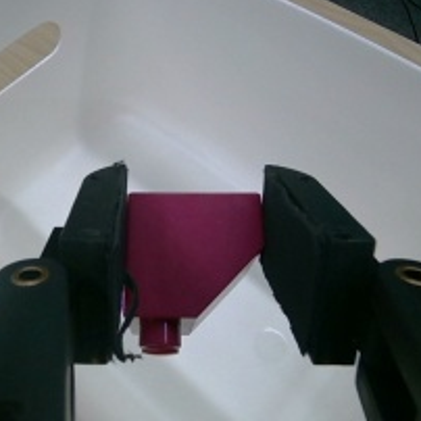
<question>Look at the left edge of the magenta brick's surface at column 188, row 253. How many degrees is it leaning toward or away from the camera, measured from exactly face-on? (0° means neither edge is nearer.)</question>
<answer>toward by 5 degrees</answer>
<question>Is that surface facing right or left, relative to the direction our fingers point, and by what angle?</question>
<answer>right by 1 degree</answer>
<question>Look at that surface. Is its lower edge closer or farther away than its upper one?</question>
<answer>closer</answer>
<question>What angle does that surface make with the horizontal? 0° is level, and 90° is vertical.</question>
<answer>5 degrees</answer>
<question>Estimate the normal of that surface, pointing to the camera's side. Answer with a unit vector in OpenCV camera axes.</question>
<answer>(0.12, -0.40, -0.91)</answer>
